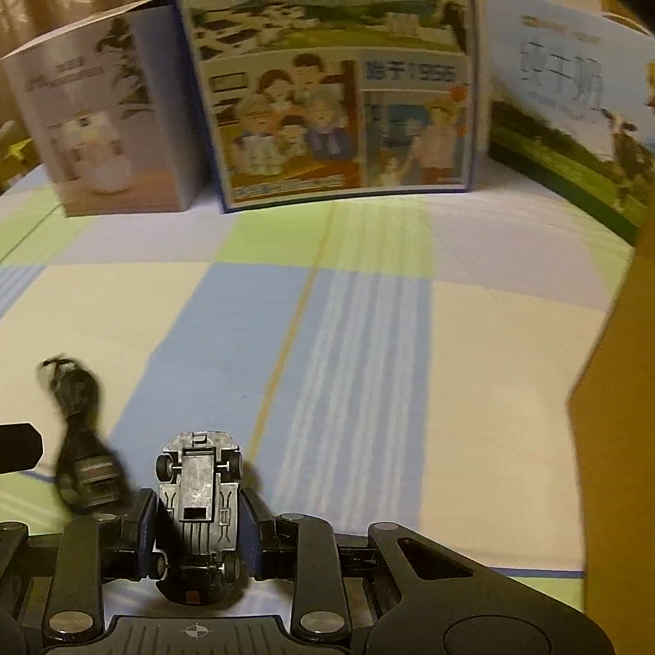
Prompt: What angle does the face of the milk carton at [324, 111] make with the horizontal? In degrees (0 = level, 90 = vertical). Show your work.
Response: Normal (right, down, forward): (0.22, 0.66, -0.72)
Up: (0.01, -0.73, -0.69)
Result: 89°.

